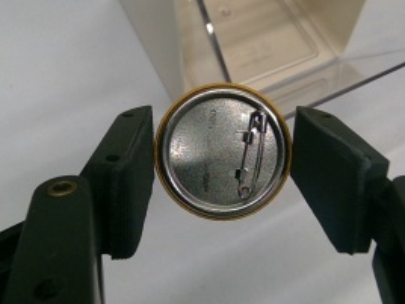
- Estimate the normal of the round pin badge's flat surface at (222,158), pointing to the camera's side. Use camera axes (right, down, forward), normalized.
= (0.02, 0.05, -1.00)
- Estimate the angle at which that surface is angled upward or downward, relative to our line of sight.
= down by 4 degrees
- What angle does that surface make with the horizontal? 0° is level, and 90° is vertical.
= 22 degrees
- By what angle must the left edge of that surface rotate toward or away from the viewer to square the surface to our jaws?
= turn it away from the viewer by 1 degree
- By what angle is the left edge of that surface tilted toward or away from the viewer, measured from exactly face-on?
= toward by 4 degrees
